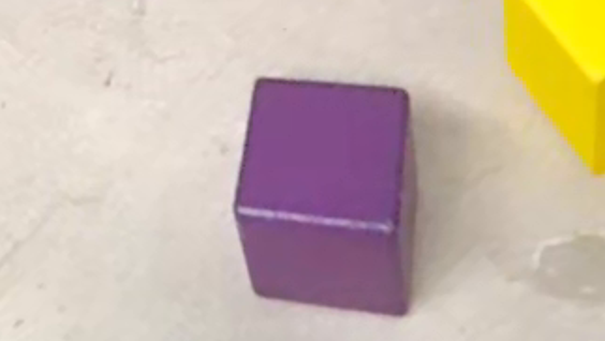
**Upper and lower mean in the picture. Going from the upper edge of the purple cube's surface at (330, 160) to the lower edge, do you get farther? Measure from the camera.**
no

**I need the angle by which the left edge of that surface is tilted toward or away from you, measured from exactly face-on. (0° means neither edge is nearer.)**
5 degrees away from me

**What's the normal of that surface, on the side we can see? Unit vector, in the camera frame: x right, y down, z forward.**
(-0.09, -0.54, -0.84)

